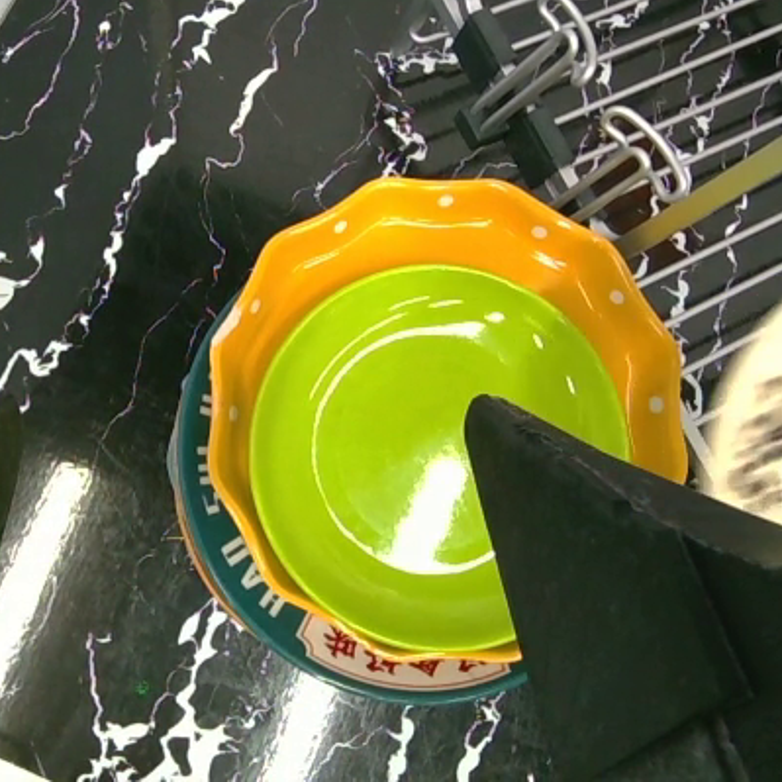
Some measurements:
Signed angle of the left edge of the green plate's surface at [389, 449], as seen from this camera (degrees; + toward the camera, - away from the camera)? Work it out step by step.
Normal (right, down, forward): x=0.24, y=-0.05, z=-0.97
Result: 14
